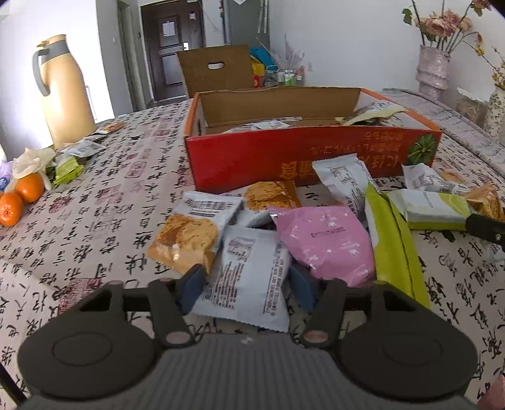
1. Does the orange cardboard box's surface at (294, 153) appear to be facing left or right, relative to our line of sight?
Right
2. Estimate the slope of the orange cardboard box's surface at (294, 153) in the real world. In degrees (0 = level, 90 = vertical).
88°
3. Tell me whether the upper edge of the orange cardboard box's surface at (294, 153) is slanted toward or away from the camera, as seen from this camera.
Toward the camera
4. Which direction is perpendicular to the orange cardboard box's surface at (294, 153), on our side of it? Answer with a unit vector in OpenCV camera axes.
[0.16, 0.64, -0.75]
